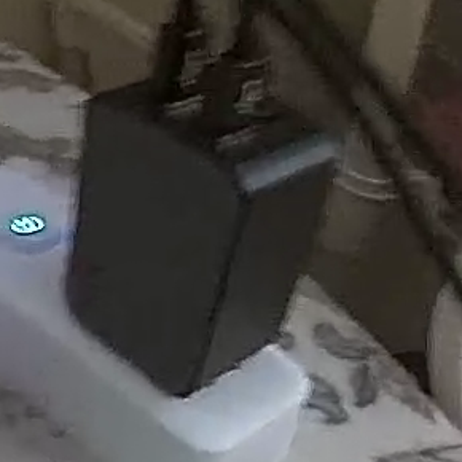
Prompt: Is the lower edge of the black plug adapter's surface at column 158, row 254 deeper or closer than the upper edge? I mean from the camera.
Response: Deeper

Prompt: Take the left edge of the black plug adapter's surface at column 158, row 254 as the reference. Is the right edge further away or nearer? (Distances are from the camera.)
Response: Nearer

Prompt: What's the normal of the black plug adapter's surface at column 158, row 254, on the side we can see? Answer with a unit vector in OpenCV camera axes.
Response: [-0.56, 0.35, -0.75]

